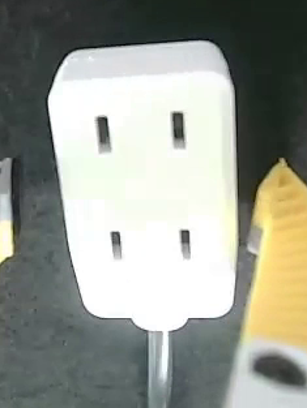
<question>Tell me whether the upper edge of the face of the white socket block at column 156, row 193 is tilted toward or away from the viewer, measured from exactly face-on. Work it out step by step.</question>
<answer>Normal (right, down, forward): [-0.01, 0.56, -0.83]
Result: toward</answer>
